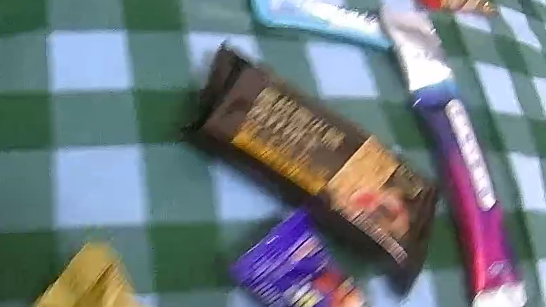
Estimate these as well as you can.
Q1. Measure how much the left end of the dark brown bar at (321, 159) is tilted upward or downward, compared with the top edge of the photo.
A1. 37° upward.

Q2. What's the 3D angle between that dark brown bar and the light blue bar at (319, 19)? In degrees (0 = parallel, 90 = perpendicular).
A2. 32°.

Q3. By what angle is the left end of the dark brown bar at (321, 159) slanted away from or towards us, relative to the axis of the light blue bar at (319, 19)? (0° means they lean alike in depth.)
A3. 19° away from us.

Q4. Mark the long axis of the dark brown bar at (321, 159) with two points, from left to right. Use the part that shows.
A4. (200, 77) and (434, 252)

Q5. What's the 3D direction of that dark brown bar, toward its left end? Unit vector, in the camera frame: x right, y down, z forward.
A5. [-0.83, -0.56, -0.02]

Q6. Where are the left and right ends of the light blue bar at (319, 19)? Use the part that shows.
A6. (245, 2) and (392, 40)

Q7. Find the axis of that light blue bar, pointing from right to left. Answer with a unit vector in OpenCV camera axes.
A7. [-0.93, -0.13, -0.34]

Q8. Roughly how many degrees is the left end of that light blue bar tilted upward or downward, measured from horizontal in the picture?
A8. 14° upward.

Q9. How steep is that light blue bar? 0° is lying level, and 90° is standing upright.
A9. 1°.

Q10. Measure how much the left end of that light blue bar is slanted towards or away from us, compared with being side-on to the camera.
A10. 24° towards us.

